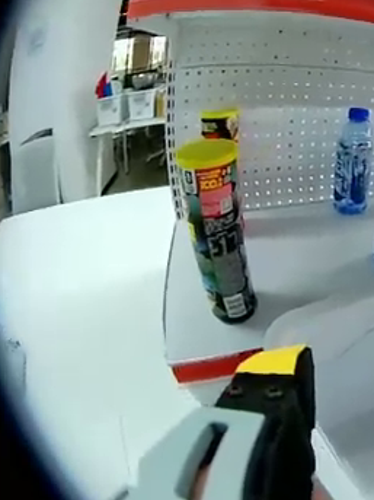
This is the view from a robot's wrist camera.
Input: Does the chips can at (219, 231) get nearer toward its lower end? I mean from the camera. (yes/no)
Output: no
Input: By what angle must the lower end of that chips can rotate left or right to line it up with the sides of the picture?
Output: turn it 6° left
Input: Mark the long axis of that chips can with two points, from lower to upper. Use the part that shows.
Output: (237, 323) and (216, 139)
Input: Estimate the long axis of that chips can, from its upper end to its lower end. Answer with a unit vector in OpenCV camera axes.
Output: [0.17, 0.81, 0.55]
